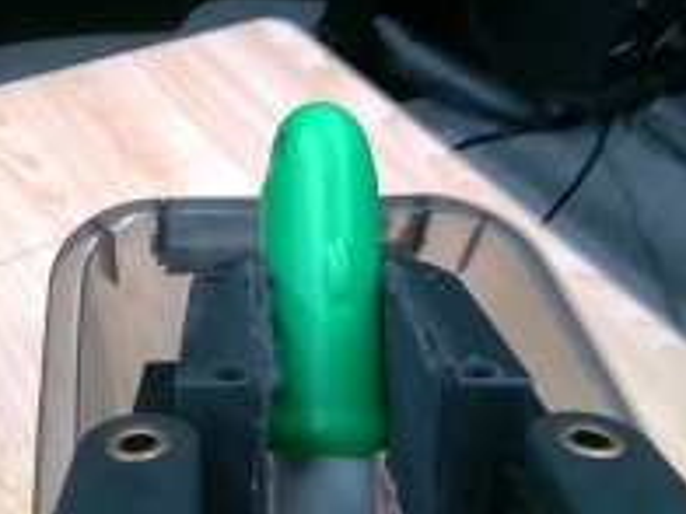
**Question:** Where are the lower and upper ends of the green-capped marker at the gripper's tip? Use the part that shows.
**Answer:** (x=335, y=454) and (x=311, y=103)

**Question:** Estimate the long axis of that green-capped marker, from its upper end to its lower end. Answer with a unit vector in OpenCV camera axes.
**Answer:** (0.07, 0.92, -0.38)

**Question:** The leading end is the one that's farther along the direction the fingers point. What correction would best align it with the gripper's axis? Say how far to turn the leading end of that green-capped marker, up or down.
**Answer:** Turn it down by 50 degrees.

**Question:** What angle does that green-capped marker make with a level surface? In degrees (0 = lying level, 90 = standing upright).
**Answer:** 21 degrees.

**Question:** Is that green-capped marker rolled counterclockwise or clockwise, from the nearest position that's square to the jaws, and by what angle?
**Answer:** Counterclockwise by 2 degrees.

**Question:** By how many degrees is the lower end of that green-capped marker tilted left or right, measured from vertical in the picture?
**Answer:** Right by 4 degrees.

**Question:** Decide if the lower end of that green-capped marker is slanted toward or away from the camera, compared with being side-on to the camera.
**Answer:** Toward.

